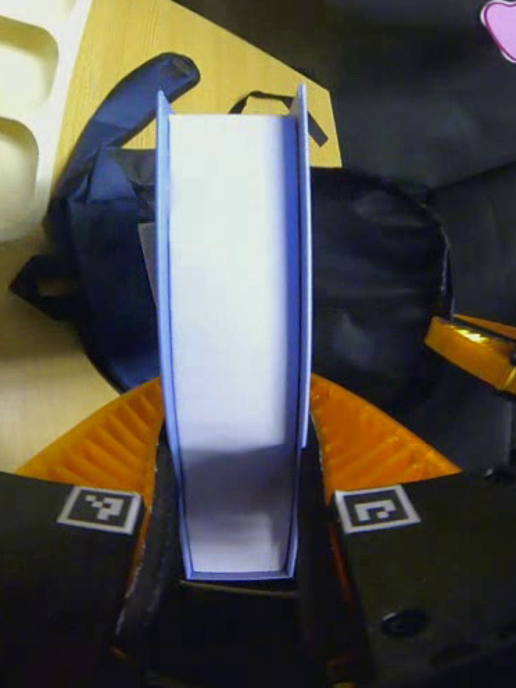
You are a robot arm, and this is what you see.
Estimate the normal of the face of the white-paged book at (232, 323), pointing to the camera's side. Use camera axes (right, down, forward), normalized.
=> (0.08, 0.30, -0.95)
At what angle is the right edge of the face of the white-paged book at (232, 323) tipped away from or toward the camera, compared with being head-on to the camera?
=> 1° away from the camera
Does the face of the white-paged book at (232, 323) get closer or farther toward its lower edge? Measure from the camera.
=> farther
